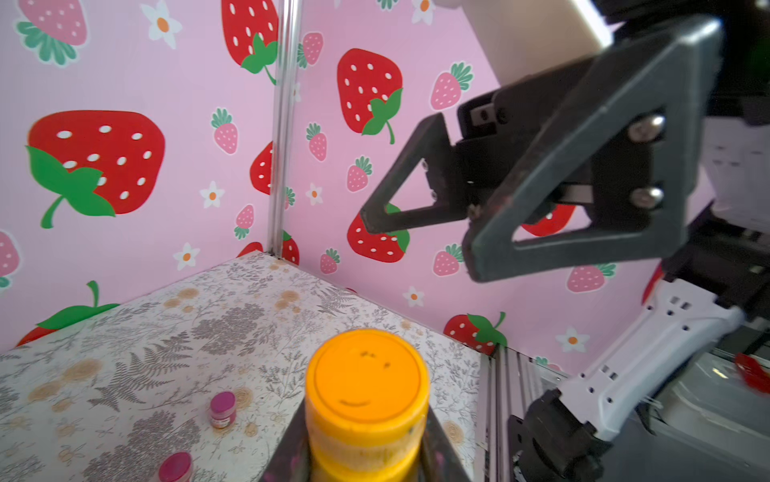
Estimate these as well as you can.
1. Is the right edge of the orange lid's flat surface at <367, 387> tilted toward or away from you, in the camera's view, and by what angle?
1 degree away.
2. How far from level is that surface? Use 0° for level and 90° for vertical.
11 degrees.
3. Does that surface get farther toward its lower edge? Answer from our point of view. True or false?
False.
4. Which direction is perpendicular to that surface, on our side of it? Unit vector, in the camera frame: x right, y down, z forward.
x=0.05, y=-0.89, z=-0.45
